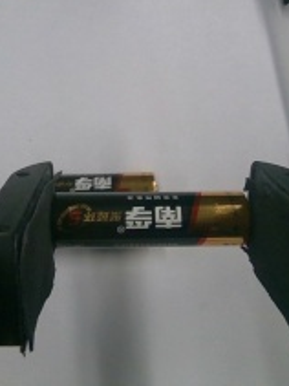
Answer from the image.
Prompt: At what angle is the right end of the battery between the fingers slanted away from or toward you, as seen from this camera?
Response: away from me by 4 deg

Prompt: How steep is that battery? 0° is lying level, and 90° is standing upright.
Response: 2 deg

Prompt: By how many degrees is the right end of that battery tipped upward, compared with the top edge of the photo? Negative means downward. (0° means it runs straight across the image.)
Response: 0

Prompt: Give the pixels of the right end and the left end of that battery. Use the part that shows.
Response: (248, 220) and (52, 219)

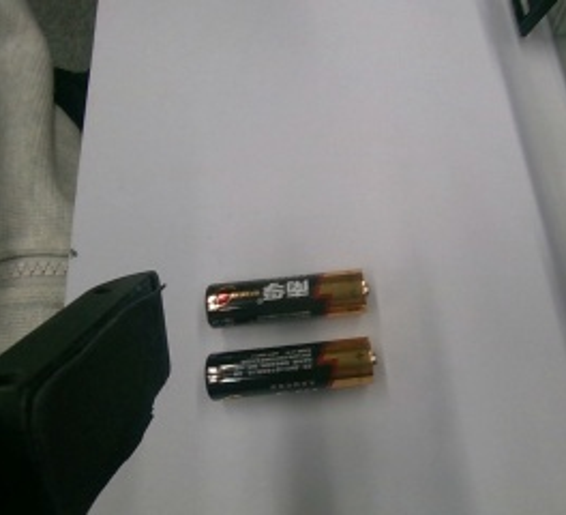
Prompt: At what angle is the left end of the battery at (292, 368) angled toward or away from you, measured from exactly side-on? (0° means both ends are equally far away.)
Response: away from me by 5 deg

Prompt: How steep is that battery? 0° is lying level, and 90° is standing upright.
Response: 3 deg

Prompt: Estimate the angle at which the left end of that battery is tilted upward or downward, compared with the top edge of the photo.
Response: downward by 7 deg

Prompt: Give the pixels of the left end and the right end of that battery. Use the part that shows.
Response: (206, 379) and (374, 358)

